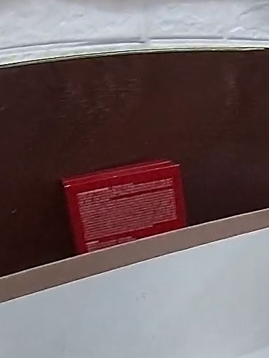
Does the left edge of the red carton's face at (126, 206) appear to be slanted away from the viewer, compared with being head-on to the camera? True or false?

false

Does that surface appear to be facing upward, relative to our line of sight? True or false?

false

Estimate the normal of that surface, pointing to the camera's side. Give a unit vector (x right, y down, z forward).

(0.23, 0.14, -0.96)

